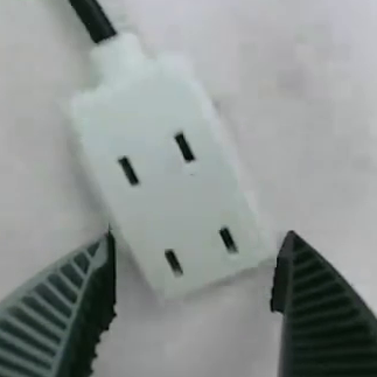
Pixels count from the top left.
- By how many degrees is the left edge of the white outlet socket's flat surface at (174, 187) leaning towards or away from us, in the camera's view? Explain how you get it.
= Normal (right, down, forward): x=0.08, y=0.33, z=-0.94
Result: Towards us by 3°.
